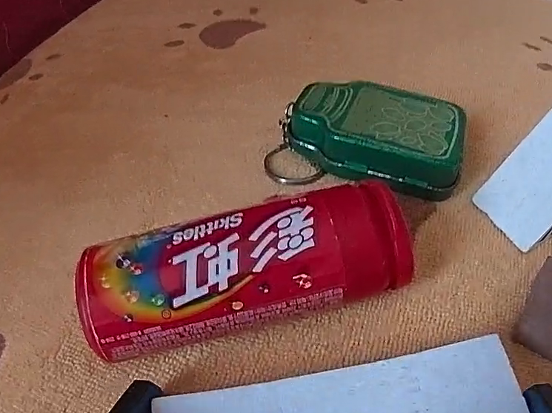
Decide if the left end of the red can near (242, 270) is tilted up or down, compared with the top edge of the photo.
down

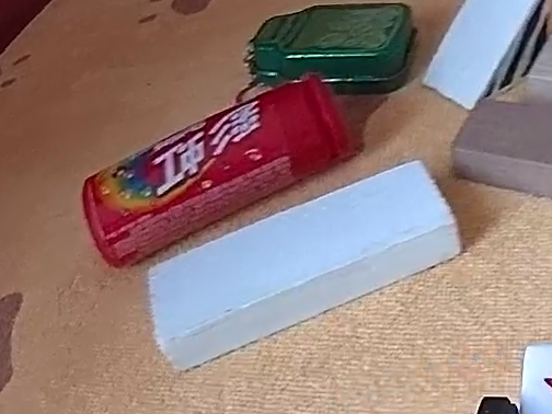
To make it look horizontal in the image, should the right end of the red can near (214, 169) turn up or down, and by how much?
turn it down by 27 deg

